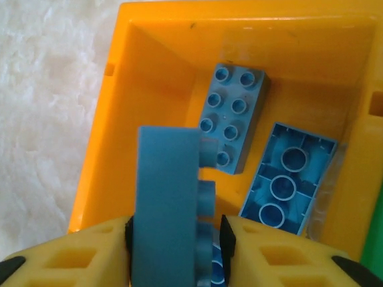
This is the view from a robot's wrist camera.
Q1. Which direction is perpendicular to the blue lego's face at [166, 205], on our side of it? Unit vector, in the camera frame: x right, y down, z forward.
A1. [-0.01, 0.02, -1.00]

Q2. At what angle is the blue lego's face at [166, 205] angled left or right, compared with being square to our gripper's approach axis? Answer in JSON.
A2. {"direction": "left", "degrees": 4}

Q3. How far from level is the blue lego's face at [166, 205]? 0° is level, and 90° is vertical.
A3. 27°

